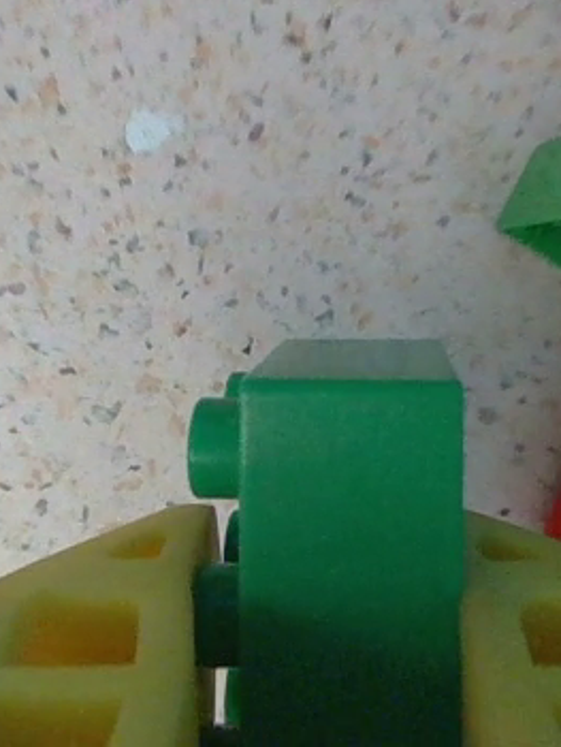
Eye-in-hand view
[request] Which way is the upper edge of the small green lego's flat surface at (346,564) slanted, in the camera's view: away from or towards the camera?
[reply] towards
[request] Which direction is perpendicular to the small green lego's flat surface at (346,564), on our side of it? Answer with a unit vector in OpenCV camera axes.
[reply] [-0.02, 0.18, -0.98]
